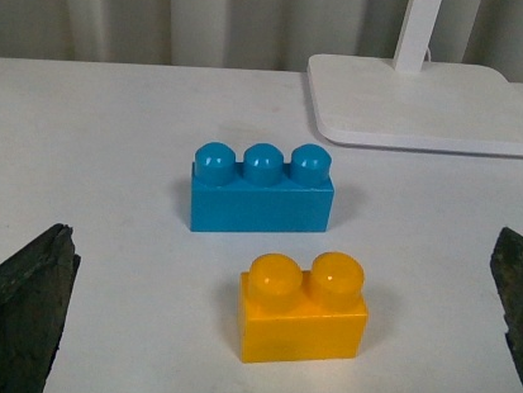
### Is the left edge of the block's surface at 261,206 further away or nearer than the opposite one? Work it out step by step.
Normal (right, down, forward): x=0.11, y=0.63, z=-0.77
Result: nearer

